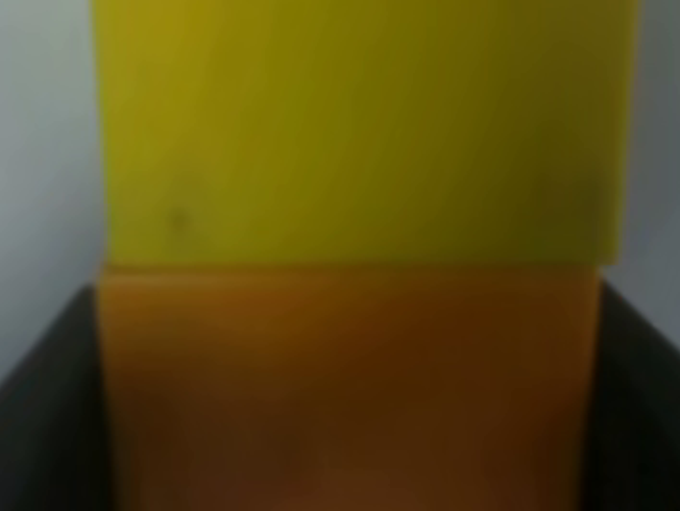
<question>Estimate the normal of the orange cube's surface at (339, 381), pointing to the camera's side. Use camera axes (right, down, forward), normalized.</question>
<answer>x=0.02, y=0.50, z=-0.87</answer>
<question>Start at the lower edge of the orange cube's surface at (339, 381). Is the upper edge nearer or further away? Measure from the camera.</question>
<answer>nearer</answer>
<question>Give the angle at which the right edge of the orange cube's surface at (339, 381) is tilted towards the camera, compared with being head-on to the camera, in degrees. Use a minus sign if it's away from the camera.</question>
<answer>-1</answer>
